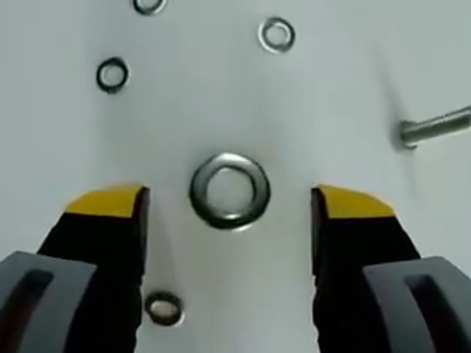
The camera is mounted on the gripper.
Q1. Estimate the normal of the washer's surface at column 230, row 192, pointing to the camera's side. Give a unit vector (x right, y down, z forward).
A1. x=0.02, y=0.02, z=-1.00

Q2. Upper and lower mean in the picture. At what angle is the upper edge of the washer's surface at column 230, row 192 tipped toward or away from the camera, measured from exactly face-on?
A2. toward the camera by 4°

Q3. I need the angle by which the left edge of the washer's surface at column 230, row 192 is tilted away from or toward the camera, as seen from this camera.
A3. 0°

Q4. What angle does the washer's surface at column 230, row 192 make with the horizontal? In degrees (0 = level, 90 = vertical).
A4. 0°

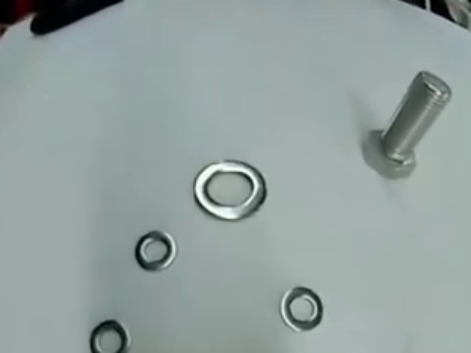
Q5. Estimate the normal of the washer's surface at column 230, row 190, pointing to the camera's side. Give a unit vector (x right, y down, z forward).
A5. x=0.05, y=-0.60, z=-0.80

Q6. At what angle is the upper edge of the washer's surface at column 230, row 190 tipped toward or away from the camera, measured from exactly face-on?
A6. away from the camera by 35°

